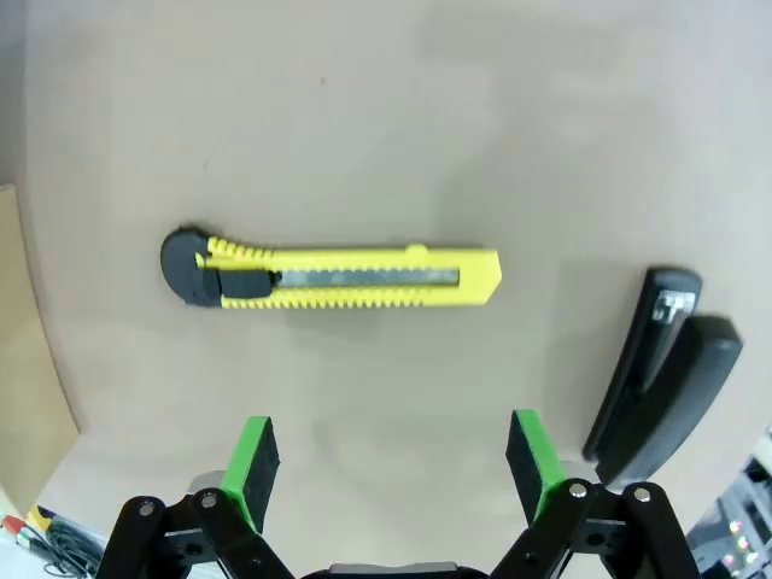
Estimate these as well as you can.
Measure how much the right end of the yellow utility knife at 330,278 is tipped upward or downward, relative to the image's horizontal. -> 1 deg down
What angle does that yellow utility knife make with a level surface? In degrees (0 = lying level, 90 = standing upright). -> 3 deg
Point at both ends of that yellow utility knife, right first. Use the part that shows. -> 500,282 and 160,276
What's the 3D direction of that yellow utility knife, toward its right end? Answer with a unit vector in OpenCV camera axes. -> [1.00, 0.02, 0.04]
